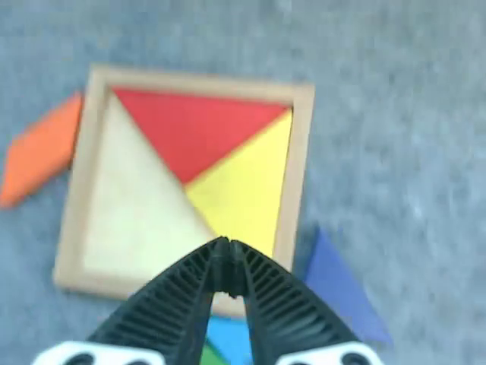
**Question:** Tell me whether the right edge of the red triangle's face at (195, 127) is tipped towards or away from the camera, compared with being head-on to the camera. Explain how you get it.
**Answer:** Normal (right, down, forward): (-0.11, -0.07, -0.99)
Result: Towards.

